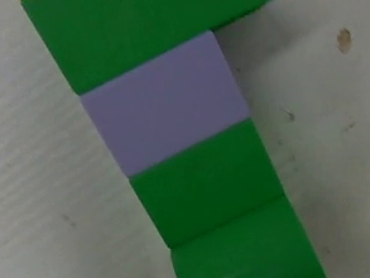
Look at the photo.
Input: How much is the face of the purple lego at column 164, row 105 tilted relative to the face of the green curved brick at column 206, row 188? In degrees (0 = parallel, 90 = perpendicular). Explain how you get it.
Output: Normal (right, down, forward): [-0.01, 0.20, -0.98]
Other normal: [-0.03, 0.14, -0.99]
Result: 4°
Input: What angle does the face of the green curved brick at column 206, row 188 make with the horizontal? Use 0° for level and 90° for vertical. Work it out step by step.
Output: Normal (right, down, forward): [-0.03, 0.14, -0.99]
Up: [-0.04, 0.13, -0.99]
Result: 1°
